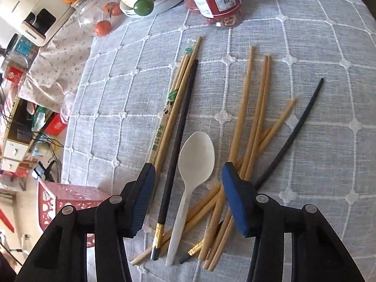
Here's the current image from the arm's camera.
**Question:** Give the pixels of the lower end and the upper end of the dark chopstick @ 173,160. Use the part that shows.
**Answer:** 154,260 and 196,59

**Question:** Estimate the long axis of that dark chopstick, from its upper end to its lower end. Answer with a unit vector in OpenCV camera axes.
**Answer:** (-0.20, 0.97, -0.14)

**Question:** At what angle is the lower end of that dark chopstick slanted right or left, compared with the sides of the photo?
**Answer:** left by 12 deg

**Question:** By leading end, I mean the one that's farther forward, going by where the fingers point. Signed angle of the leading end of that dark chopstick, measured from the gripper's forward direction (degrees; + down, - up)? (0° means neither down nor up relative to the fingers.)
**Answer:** -61

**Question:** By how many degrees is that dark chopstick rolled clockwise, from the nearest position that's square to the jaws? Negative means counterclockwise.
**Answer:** 13

